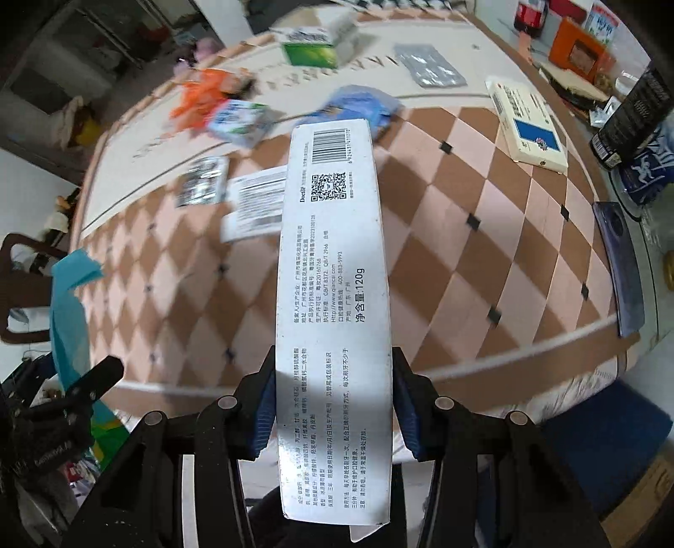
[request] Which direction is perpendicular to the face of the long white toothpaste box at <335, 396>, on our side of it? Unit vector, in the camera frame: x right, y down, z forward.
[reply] x=-0.14, y=-0.33, z=-0.93
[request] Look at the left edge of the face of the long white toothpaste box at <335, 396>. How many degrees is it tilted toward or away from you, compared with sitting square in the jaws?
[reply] 8 deg away from me.
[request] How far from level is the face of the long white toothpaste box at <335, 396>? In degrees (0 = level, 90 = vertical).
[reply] 10 deg.
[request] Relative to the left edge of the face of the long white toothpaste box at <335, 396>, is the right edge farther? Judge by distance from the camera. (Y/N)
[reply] N
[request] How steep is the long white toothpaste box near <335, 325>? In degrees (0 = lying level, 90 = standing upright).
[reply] 7 deg.
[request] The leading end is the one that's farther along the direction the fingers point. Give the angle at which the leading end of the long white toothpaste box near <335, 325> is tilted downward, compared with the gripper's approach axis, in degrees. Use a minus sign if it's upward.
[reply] -60
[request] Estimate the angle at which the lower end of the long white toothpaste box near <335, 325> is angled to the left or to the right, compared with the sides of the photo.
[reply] 1 deg to the right.
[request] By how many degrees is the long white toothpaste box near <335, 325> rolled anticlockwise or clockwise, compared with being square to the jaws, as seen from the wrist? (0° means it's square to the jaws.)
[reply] 2 deg anticlockwise.
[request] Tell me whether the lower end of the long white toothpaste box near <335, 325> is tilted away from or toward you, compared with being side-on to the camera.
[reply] Toward me.
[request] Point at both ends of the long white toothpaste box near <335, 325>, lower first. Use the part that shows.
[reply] <340, 527> and <330, 119>
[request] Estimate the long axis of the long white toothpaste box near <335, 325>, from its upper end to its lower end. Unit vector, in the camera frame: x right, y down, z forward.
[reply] x=0.03, y=0.95, z=-0.31
